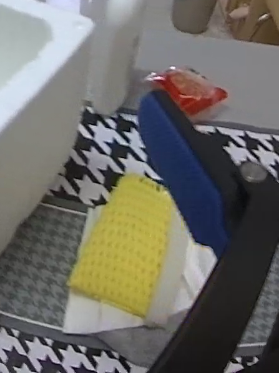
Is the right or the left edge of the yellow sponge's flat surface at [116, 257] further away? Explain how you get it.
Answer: Normal (right, down, forward): [0.29, -0.49, -0.82]
Result: the right edge
